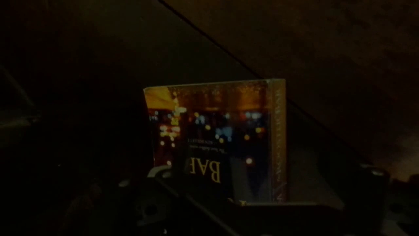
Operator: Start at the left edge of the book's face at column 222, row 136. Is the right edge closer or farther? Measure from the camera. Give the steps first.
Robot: Normal (right, down, forward): x=-0.50, y=0.17, z=-0.85
Result: Closer.
